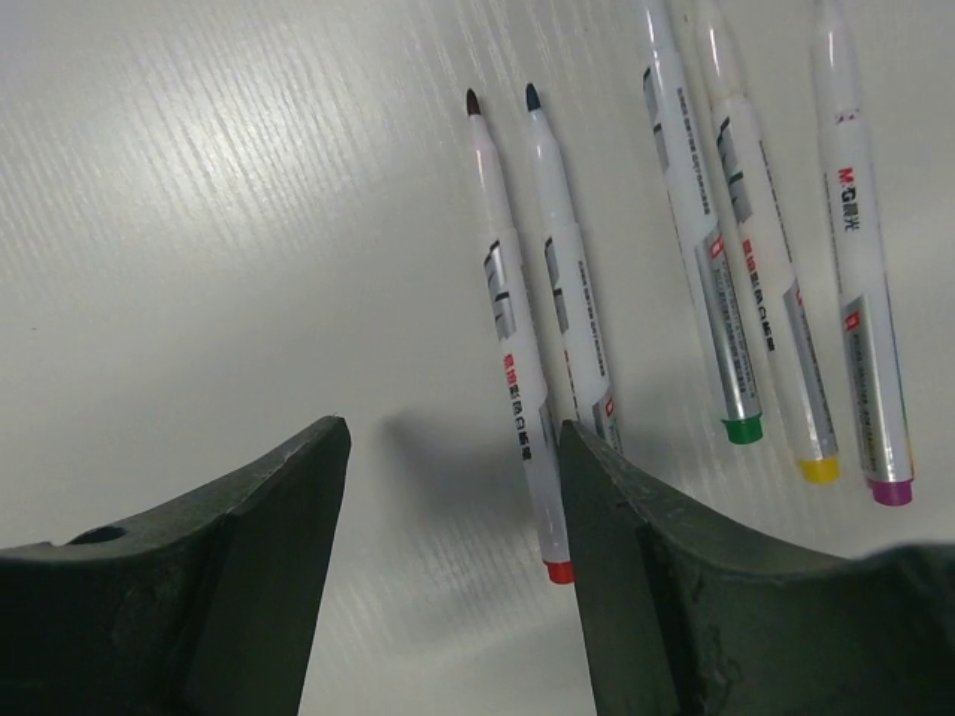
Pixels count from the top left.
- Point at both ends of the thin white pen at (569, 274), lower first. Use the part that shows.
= (602, 454) and (533, 83)
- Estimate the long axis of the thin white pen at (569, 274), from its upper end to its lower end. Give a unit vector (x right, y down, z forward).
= x=0.20, y=0.97, z=0.10
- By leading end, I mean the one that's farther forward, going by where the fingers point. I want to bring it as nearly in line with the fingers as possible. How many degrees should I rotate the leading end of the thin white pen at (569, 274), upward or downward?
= turn it downward by 47 deg
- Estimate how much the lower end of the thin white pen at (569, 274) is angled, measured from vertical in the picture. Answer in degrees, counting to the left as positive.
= -11
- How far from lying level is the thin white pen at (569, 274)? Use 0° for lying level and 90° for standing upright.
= 3 deg
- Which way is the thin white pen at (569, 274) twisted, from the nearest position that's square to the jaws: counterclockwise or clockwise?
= counterclockwise
